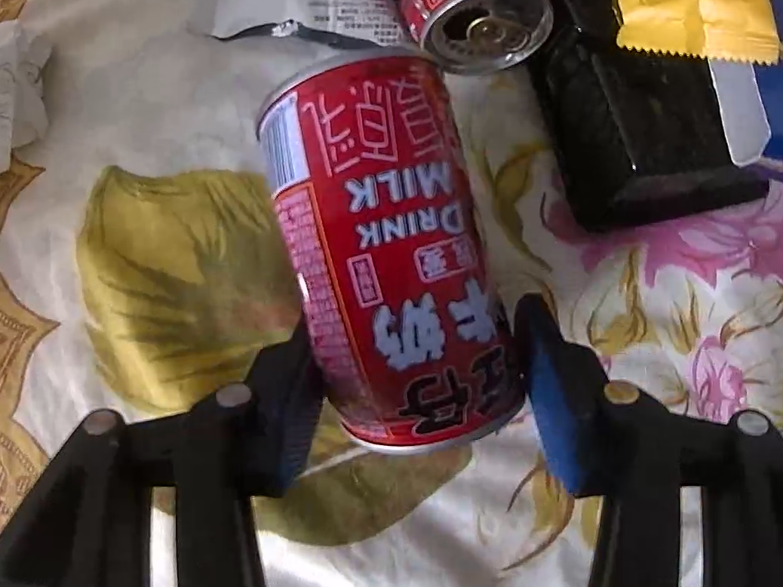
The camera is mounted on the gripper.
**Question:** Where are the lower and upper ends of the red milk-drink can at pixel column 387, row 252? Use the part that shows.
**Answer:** column 438, row 448 and column 343, row 53

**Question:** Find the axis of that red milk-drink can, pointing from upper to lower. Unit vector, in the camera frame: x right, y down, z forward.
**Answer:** x=0.23, y=0.96, z=0.16

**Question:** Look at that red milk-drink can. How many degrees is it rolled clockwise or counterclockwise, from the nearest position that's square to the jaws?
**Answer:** CCW by 14°

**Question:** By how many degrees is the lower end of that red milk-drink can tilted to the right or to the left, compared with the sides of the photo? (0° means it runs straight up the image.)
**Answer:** right by 14°

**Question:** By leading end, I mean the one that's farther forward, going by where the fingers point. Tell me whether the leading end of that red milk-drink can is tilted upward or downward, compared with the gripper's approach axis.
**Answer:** up

